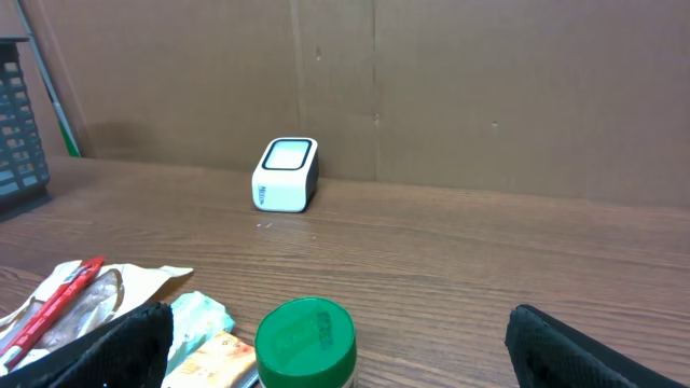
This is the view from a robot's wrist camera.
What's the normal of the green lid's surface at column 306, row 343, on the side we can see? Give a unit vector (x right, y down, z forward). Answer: x=-0.03, y=-0.88, z=-0.47
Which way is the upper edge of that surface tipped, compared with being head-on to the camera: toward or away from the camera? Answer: Away
